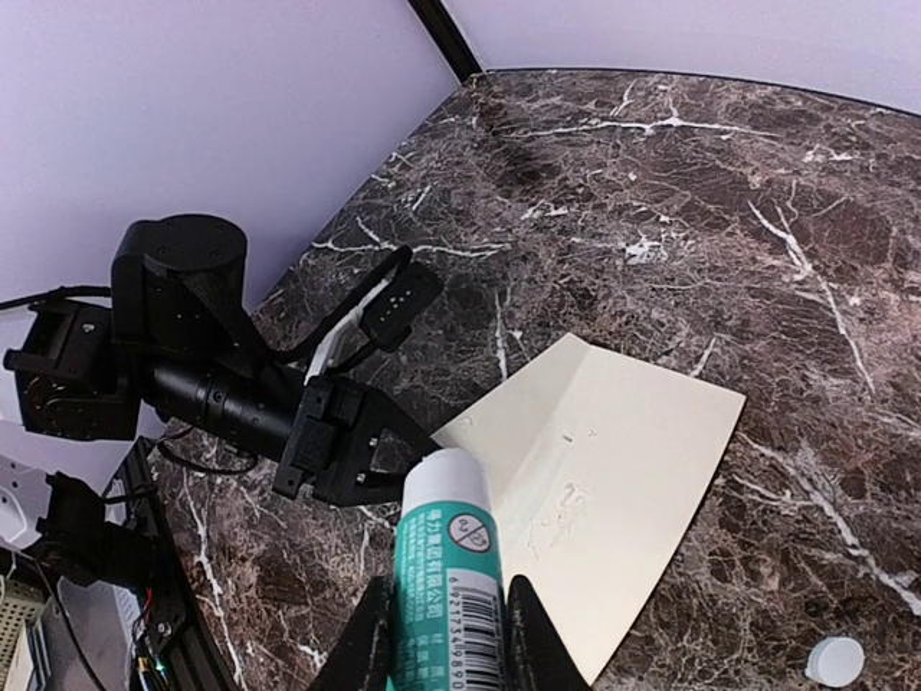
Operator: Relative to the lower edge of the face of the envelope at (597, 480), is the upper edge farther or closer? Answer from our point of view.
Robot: farther
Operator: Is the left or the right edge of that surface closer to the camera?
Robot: right
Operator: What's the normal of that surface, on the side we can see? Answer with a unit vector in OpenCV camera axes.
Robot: (-0.45, -0.53, -0.72)
